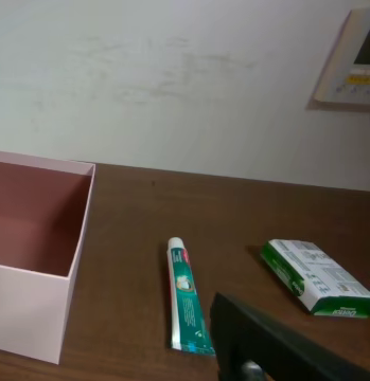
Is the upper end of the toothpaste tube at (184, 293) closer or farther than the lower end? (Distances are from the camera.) farther
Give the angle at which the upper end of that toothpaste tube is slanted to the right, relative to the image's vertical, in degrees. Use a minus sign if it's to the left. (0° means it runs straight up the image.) -9
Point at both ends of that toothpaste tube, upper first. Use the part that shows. (175, 238) and (194, 354)
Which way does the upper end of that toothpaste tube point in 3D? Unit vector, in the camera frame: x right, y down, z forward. (-0.12, -0.55, 0.82)
